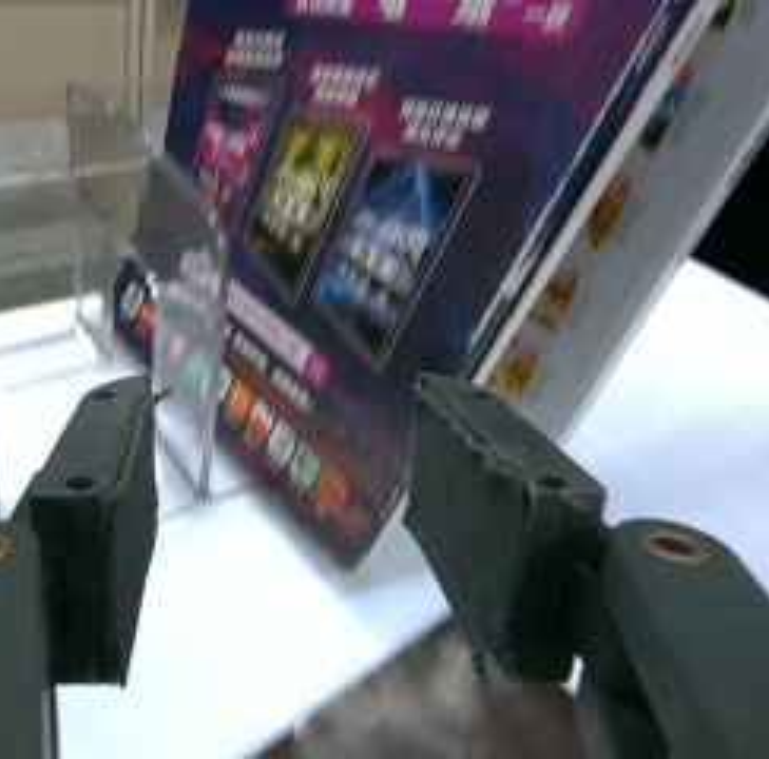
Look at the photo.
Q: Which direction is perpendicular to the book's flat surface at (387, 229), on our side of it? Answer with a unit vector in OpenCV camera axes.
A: [-0.61, 0.06, -0.79]
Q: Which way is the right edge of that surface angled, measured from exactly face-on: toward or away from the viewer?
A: toward
